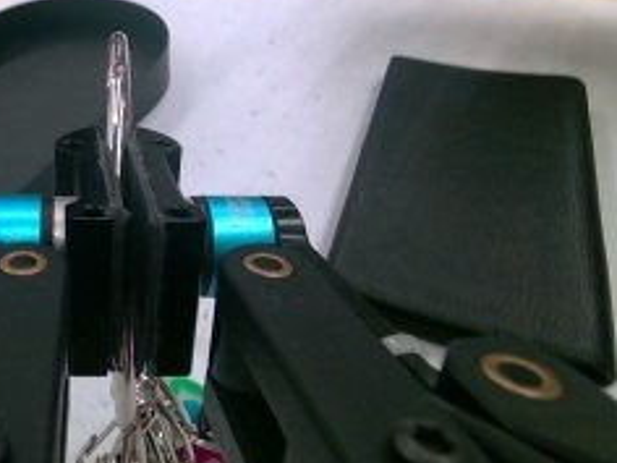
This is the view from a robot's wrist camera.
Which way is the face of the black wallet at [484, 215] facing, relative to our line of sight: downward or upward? Upward
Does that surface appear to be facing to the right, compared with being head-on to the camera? Yes
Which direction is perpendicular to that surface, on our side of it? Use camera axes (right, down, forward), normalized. (0.13, -0.67, -0.73)
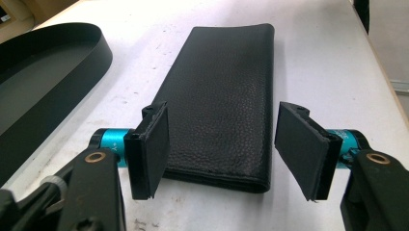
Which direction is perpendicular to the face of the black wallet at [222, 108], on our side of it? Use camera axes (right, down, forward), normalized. (-0.15, -0.65, -0.75)
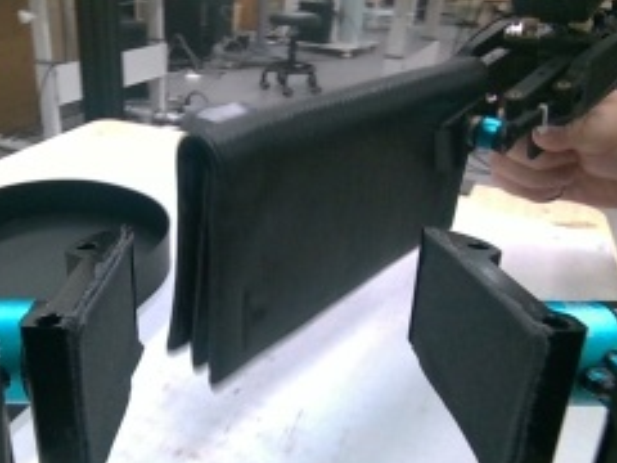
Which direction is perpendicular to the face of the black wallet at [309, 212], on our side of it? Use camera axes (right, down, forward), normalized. (0.78, 0.29, -0.55)
